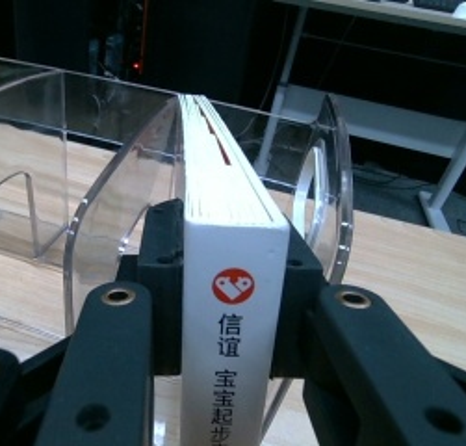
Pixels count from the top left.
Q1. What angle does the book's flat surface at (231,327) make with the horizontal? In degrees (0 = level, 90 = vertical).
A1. 75 degrees

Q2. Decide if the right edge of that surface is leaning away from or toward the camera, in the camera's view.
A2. Away

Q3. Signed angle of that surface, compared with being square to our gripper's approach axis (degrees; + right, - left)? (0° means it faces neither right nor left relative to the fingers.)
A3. 1

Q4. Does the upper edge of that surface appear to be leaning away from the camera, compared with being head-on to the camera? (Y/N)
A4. N

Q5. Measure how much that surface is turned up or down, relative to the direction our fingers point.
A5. Down by 4 degrees

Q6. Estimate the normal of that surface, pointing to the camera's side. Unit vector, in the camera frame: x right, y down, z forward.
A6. [0.15, 0.37, -0.92]

